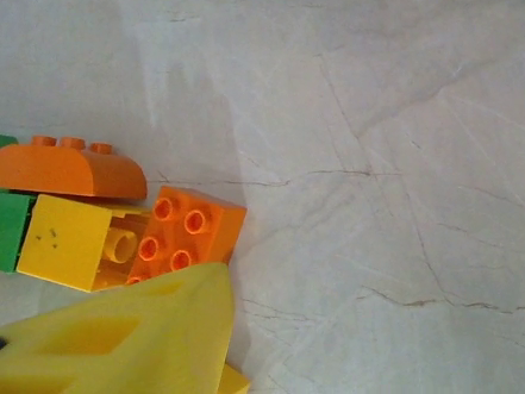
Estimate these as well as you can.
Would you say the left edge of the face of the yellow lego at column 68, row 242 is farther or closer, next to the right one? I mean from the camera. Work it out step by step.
Normal (right, down, forward): x=-0.46, y=-0.06, z=-0.89
Result: farther
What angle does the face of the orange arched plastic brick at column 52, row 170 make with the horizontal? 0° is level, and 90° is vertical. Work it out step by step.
Normal (right, down, forward): x=-0.45, y=-0.06, z=-0.89
Up: x=-0.46, y=-0.05, z=-0.89
Result: 1°
